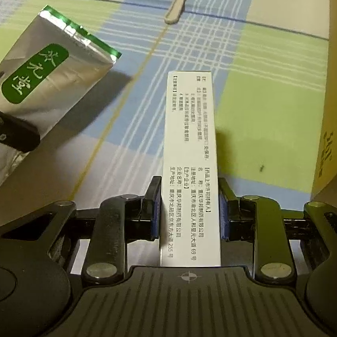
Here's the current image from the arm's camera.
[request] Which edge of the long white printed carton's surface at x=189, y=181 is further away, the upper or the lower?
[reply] The upper edge
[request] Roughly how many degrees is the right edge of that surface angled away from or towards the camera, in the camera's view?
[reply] 2° towards the camera
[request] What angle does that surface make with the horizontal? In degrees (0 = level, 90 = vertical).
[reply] 1°
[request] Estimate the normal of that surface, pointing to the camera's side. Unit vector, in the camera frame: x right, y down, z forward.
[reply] [-0.09, -0.43, -0.90]
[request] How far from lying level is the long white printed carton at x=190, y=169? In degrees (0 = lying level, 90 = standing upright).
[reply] 1°
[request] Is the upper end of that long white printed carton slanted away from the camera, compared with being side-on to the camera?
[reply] Yes
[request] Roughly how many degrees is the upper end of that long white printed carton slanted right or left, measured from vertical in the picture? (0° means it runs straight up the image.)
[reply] 1° right
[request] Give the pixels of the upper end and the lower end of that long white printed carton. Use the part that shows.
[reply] x=191, y=71 and x=189, y=267
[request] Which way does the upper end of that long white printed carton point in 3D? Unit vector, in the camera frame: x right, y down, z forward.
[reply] [0.05, -0.90, 0.43]
